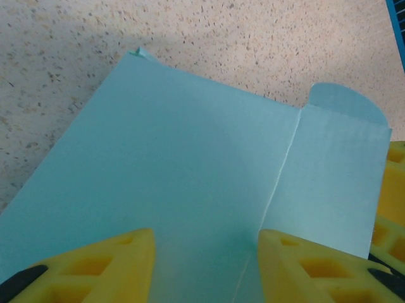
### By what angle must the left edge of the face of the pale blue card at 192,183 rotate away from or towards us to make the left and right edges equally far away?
turn it 5 degrees towards us

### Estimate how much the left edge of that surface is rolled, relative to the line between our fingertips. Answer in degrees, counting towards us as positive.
-2

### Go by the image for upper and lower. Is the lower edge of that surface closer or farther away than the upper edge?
closer

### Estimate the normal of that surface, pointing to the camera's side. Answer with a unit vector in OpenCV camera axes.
(-0.04, -0.40, -0.92)

